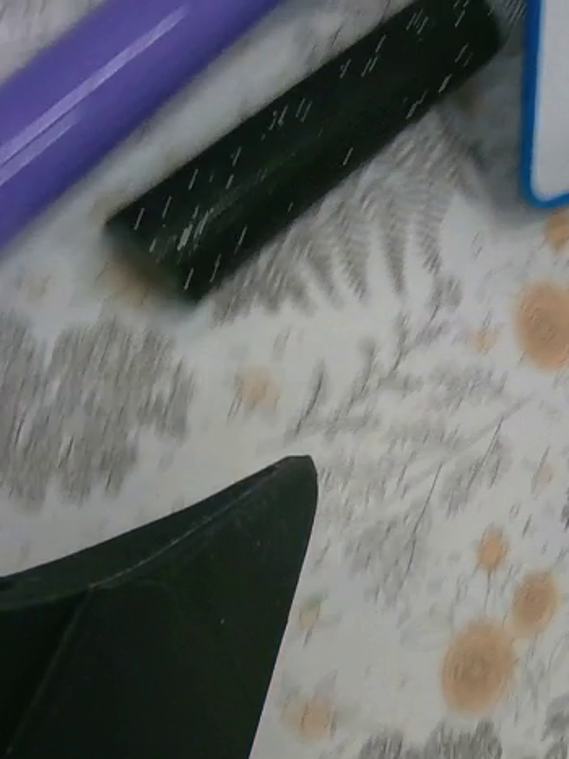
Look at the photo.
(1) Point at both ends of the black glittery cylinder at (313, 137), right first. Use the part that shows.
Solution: (489, 7) and (137, 268)
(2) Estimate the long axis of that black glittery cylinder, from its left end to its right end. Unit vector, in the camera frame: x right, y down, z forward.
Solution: x=0.68, y=-0.69, z=0.25
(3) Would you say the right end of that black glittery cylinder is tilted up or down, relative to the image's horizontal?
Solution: up
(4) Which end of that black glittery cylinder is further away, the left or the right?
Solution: the right end
